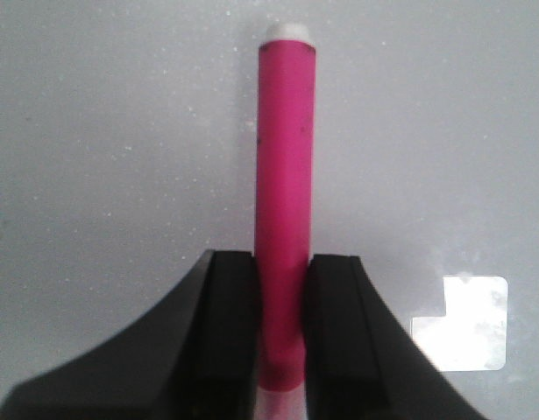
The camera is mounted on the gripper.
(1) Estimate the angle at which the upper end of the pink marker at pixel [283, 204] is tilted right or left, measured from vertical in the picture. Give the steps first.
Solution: Ends: upper [286, 23]; lower [279, 390]
Result: 1 degree right.
